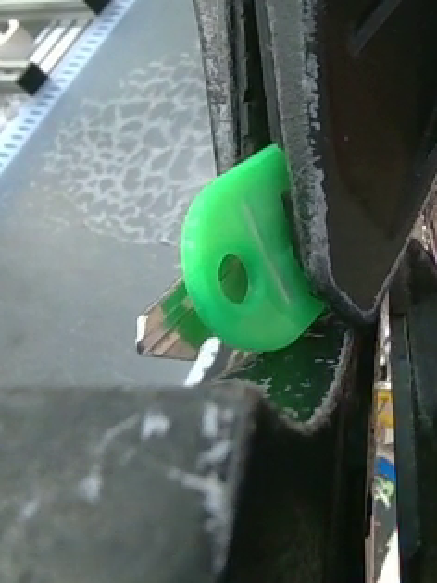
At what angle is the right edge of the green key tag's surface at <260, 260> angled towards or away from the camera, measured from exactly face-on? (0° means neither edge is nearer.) 46° away from the camera
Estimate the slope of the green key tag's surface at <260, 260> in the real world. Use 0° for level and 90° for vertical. 81°
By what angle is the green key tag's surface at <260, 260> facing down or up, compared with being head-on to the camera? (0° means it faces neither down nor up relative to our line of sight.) 6° up
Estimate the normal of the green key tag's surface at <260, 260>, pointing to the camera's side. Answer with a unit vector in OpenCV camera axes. (0.68, -0.04, -0.73)
